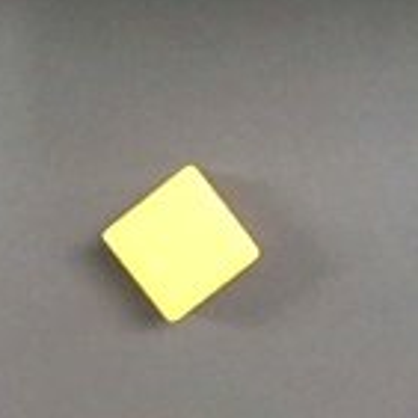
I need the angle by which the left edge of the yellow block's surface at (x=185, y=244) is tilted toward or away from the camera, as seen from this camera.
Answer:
1 deg toward.
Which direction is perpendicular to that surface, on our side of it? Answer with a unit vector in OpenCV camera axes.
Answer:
(0.05, -0.03, -1.00)
